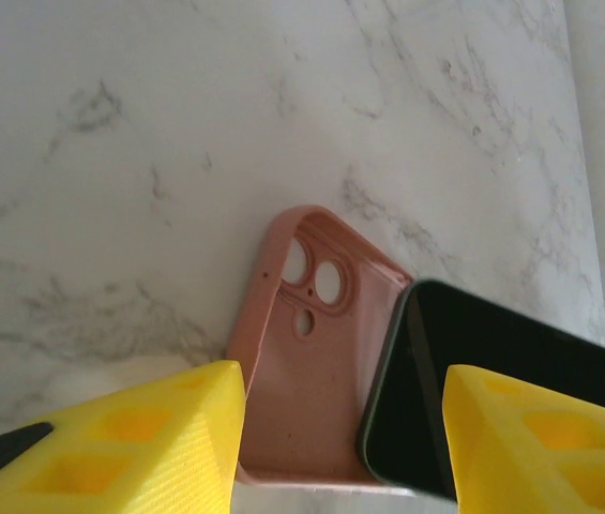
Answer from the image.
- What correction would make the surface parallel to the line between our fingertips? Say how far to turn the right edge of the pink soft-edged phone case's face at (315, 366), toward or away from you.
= Turn it toward me by 50°.
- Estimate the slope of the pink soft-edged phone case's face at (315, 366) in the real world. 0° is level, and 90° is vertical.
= 2°.
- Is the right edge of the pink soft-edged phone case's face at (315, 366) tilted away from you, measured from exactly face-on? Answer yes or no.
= Yes.
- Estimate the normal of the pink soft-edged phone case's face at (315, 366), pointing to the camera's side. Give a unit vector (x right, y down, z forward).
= x=0.70, y=-0.14, z=-0.70
